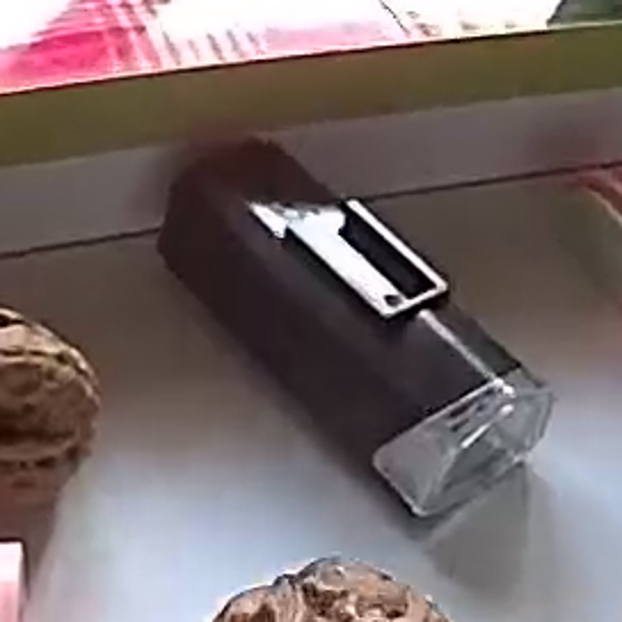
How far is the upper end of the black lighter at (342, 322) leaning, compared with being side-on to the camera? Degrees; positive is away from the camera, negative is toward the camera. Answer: 26
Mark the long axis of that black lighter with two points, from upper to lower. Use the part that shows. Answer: (186, 156) and (497, 489)
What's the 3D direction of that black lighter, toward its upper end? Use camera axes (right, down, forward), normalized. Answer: x=-0.60, y=-0.66, z=0.45
